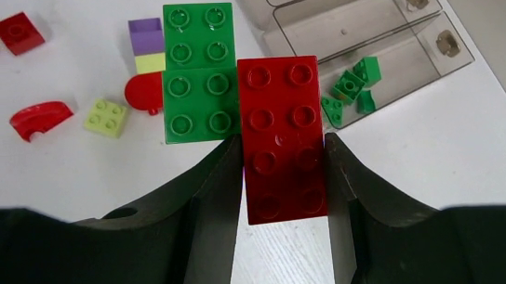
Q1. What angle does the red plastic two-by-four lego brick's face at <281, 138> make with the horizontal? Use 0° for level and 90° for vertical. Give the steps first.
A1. Normal (right, down, forward): [0.01, 0.01, -1.00]
Up: [0.17, -0.21, -0.96]
Result: 16 deg

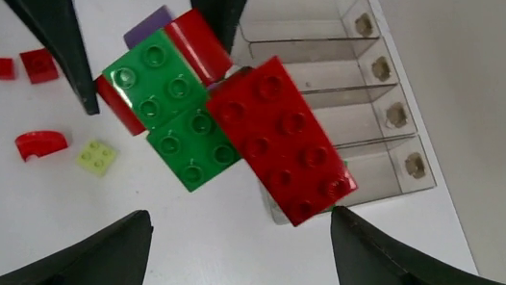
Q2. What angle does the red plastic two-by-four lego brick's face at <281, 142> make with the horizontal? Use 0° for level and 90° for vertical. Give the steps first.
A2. Normal (right, down, forward): [0.06, 0.18, -0.98]
Up: [0.34, -0.34, -0.88]
Result: 35 deg

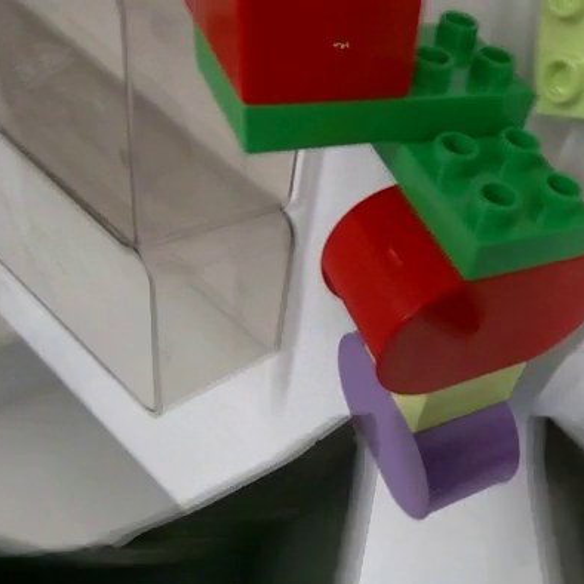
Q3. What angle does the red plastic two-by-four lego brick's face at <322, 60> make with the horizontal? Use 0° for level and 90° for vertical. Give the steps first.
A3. Normal (right, down, forward): [0.22, 0.63, -0.74]
Up: [-0.76, 0.33, -0.56]
Result: 63 deg

